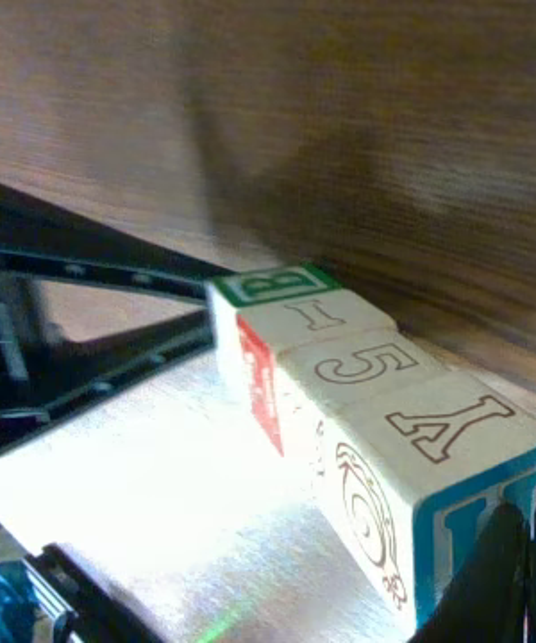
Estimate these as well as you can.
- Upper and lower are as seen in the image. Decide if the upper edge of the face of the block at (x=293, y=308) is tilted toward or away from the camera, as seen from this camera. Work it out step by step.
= Normal (right, down, forward): x=-0.12, y=-0.90, z=-0.41
Result: away
